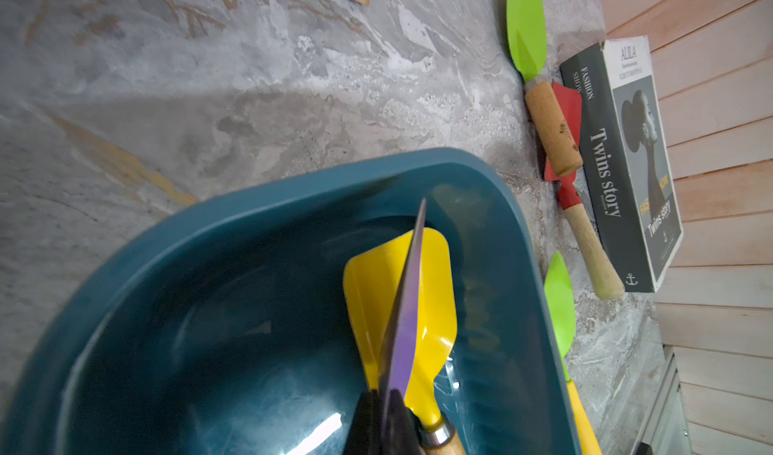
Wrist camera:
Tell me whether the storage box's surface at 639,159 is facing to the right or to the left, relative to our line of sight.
right
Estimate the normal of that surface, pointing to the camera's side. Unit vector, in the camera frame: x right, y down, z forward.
[0.53, -0.11, -0.84]
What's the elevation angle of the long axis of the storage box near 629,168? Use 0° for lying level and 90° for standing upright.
1°
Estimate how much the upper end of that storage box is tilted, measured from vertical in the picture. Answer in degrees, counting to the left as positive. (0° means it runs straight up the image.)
10
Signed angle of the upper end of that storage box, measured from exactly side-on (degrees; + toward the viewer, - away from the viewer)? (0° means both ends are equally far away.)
10
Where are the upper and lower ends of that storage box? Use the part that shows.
606,38 and 651,291
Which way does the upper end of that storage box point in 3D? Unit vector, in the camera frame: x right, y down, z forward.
[-0.33, -0.94, -0.11]
